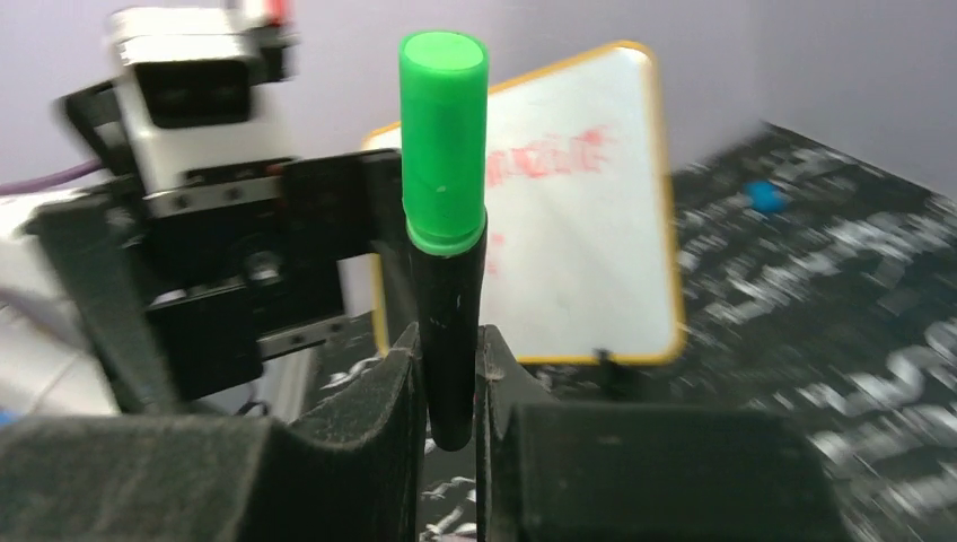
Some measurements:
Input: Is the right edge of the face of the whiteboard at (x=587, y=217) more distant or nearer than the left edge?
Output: Nearer
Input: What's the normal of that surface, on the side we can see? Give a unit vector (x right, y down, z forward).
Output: [-0.56, 0.03, -0.83]
